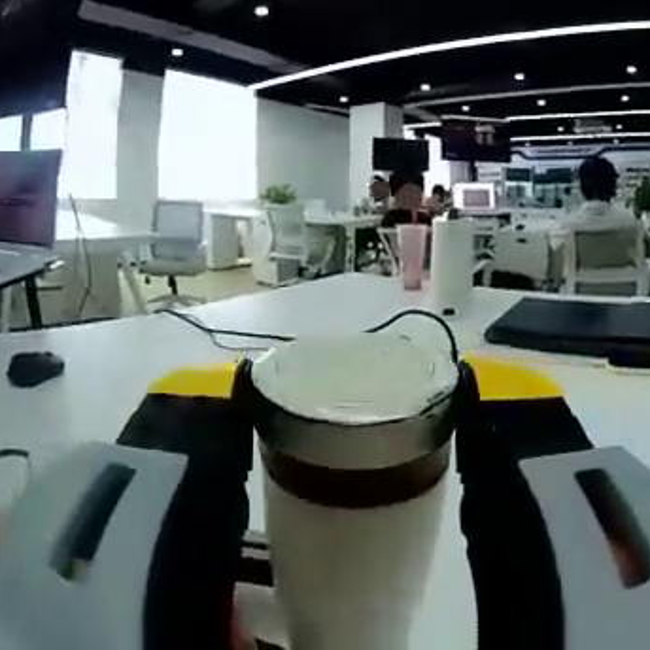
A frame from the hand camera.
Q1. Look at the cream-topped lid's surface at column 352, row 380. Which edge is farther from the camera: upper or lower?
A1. the upper edge

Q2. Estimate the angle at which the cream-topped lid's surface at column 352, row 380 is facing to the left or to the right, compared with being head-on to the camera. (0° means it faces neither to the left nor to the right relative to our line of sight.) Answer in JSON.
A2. {"direction": "right", "degrees": 2}

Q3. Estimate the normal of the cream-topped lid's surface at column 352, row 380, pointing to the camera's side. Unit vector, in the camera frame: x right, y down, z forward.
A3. x=-0.01, y=-0.85, z=-0.52

